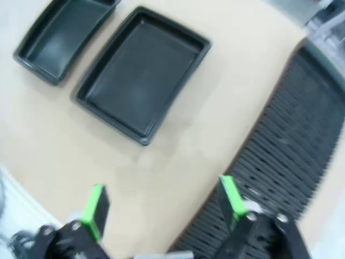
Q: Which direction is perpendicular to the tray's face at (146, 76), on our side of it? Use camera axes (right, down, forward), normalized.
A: (0.04, -0.05, -1.00)
